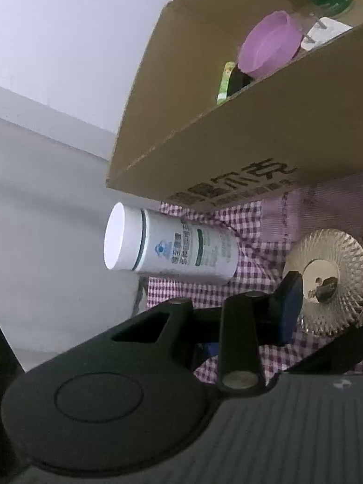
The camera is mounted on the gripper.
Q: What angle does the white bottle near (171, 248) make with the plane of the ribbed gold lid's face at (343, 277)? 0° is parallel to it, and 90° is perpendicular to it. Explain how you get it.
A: Ends: right (238, 264); left (105, 230)
Axis, left to right (right, down, forward): [0.88, 0.21, 0.42]
Other normal: [-0.82, -0.32, -0.48]
Result: 82°.
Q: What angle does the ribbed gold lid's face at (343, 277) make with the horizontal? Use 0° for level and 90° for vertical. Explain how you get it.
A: Normal (right, down, forward): [-0.82, -0.32, -0.48]
Up: [-0.88, -0.17, -0.45]
Result: 9°.
